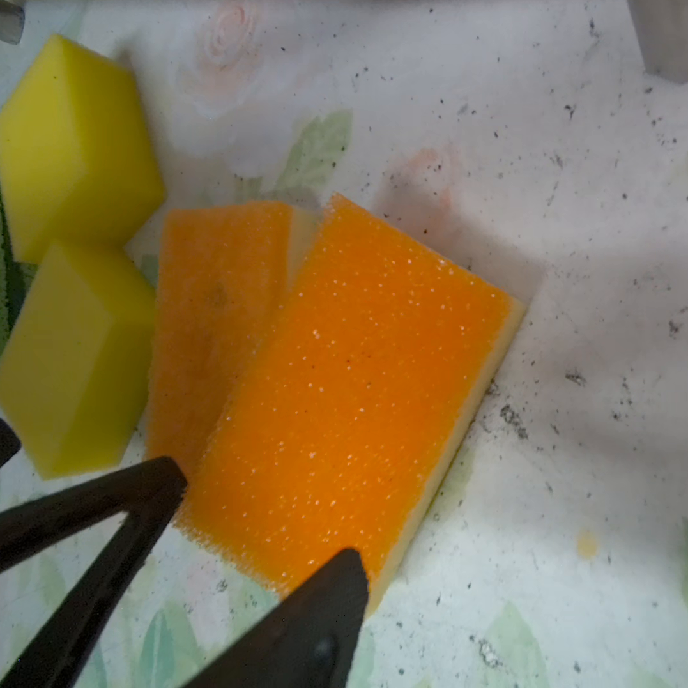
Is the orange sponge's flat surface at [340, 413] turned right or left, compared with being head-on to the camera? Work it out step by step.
Normal (right, down, forward): (-0.56, -0.01, -0.83)
Result: Left
